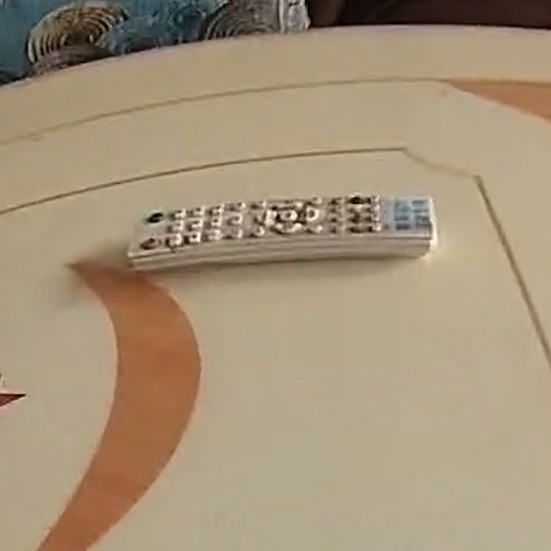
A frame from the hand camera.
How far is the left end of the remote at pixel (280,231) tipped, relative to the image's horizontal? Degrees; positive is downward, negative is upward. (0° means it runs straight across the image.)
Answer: 3
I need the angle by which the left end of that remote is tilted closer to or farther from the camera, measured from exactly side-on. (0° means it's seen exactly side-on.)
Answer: 3° farther
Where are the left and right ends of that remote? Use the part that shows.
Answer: (126,246) and (435,230)
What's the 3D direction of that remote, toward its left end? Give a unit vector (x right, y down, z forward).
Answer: [-1.00, 0.03, 0.06]
